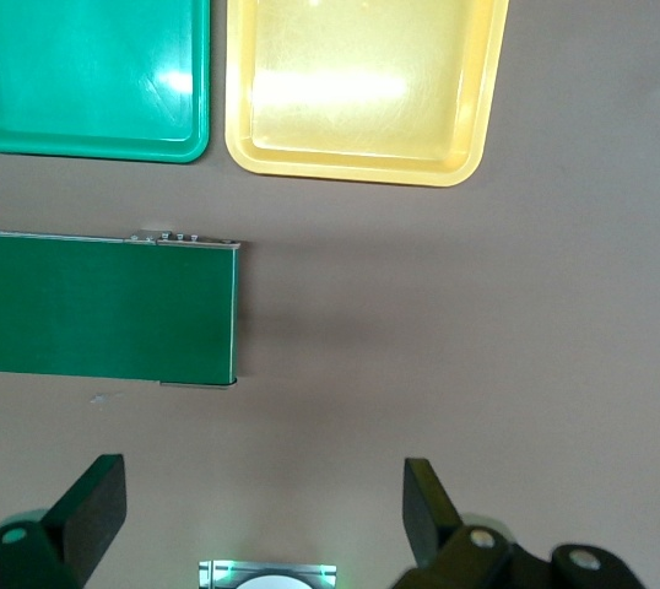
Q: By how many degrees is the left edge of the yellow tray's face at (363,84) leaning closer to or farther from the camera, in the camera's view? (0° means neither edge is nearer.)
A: 7 degrees closer
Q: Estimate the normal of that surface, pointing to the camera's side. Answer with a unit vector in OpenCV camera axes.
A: (0.05, 0.30, -0.95)
